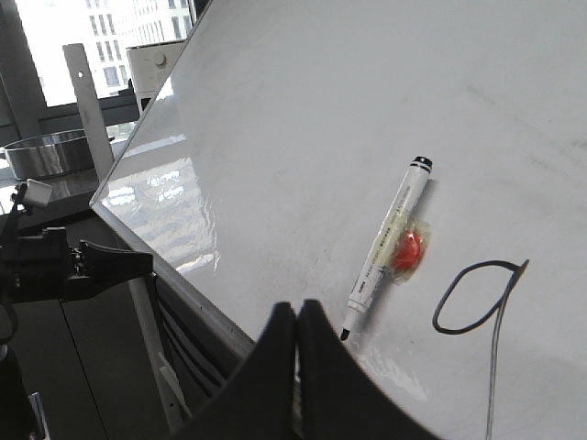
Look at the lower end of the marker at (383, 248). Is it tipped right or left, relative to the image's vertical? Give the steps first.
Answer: Ends: lower (342, 340); upper (424, 157)
Result: Left.
